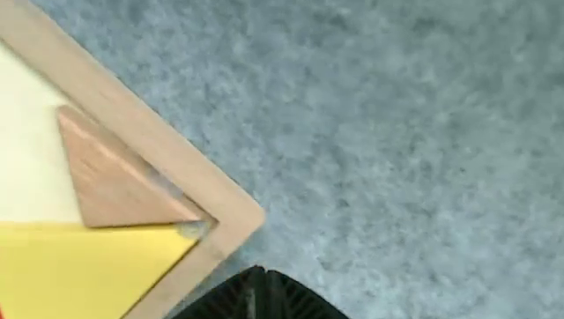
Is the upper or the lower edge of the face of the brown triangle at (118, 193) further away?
The lower edge
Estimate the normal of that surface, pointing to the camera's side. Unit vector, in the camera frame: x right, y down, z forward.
(-0.05, 0.26, -0.96)
